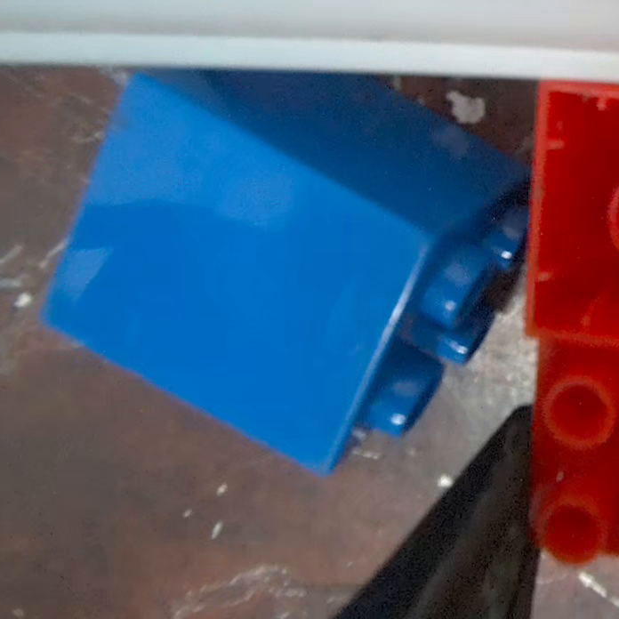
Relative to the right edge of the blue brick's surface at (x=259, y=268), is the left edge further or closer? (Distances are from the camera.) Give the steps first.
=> Normal (right, down, forward): [-0.59, 0.37, -0.72]
Result: further
